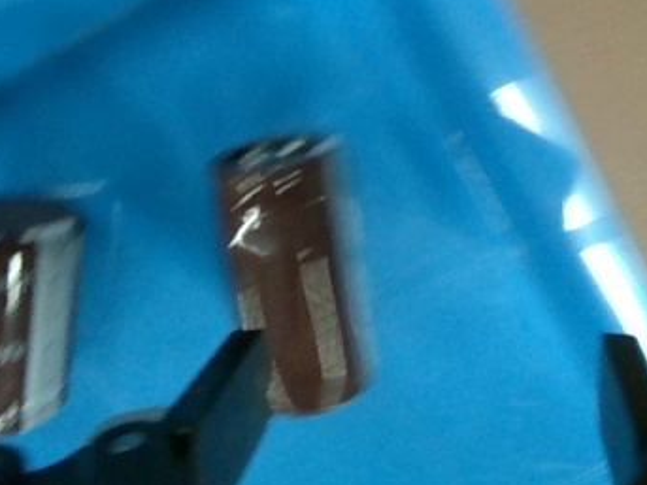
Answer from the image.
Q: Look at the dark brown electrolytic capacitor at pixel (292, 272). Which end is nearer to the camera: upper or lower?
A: Upper.
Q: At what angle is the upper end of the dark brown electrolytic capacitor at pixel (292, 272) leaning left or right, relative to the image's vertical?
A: Left by 14°.
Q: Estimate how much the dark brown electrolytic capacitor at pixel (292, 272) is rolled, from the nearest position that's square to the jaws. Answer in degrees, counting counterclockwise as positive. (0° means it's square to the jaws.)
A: 11
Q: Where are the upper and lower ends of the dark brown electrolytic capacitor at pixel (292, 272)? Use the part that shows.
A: (259, 141) and (328, 408)
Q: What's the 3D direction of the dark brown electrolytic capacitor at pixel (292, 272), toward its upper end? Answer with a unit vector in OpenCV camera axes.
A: x=-0.24, y=-0.93, z=-0.26
